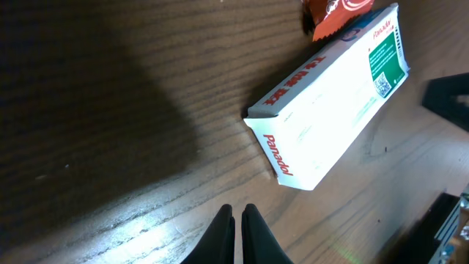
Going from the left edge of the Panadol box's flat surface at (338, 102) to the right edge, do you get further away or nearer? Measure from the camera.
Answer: further away
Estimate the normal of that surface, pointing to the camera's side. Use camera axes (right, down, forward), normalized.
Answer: [0.54, 0.14, -0.83]
